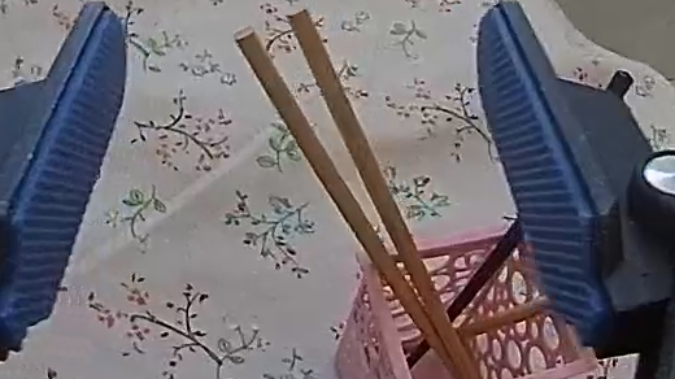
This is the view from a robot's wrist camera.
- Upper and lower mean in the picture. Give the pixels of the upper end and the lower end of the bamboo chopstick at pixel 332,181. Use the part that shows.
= 243,31 and 425,327
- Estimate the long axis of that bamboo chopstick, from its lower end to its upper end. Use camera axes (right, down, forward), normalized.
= [-0.45, -0.75, -0.48]
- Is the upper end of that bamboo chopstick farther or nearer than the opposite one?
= Nearer.
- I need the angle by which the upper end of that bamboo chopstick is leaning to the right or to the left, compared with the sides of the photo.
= Left by 32 degrees.
